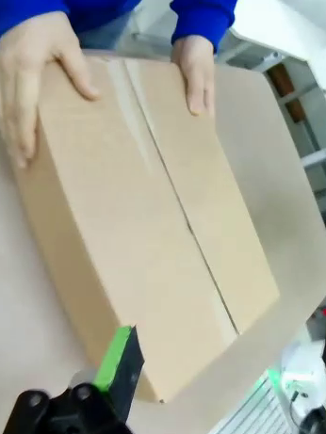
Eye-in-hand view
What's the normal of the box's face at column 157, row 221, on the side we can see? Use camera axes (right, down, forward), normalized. x=0.60, y=-0.28, z=-0.75
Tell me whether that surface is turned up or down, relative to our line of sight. Up
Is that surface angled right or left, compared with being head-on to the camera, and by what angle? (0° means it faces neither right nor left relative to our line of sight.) 38 degrees right
